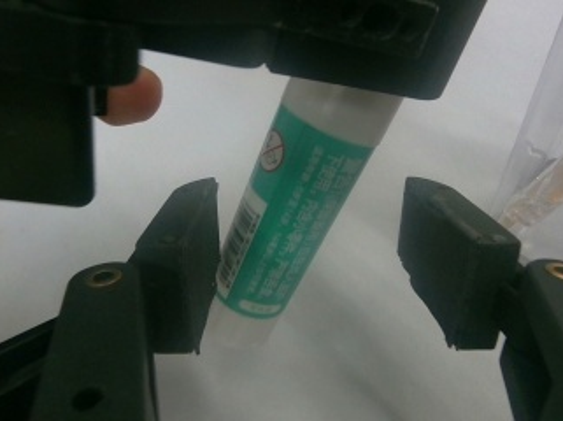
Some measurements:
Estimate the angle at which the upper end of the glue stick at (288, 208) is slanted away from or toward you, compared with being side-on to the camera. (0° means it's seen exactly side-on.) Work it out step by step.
Ends: upper (346, 72); lower (230, 344)
Axis, lower to upper (right, down, forward): x=0.34, y=-0.82, z=-0.47
Result: toward by 32°
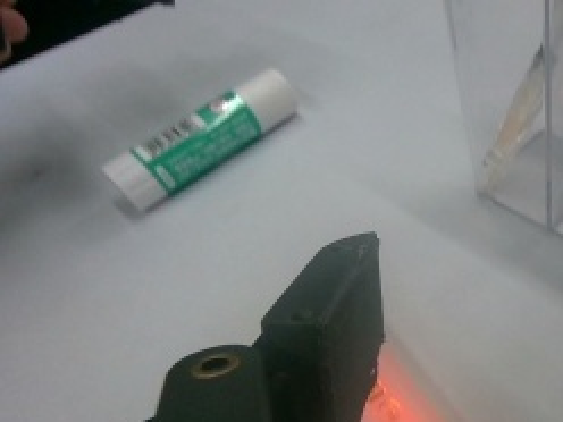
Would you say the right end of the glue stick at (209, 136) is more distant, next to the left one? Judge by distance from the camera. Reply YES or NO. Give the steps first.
Ends: right (289, 85); left (123, 193)
Axis, left to right (right, down, forward): x=0.75, y=-0.63, z=0.21
Result: YES
